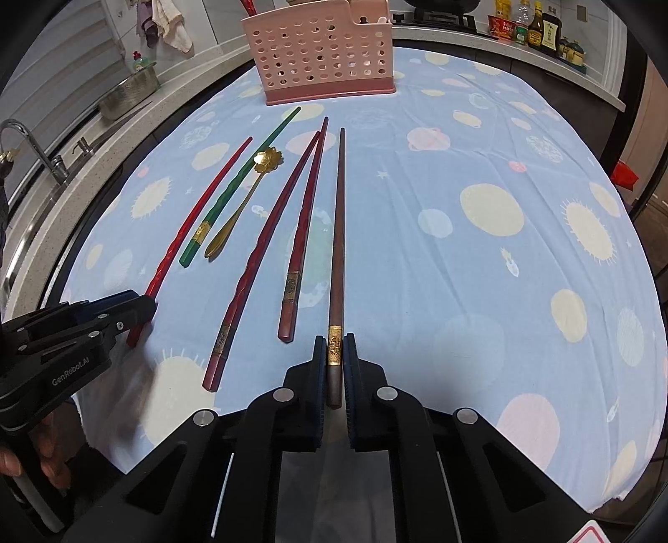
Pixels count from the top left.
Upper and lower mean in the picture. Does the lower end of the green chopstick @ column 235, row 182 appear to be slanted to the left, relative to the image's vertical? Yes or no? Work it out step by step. Ends: lower column 182, row 266; upper column 300, row 106
Result: yes
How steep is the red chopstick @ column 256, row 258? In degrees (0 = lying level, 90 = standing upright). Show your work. Ends: lower column 209, row 391; upper column 318, row 132
Axis, upper to lower (right, down, forward): [-0.22, 0.85, -0.48]
Up: [-0.14, -0.51, -0.85]
Result: 0 deg
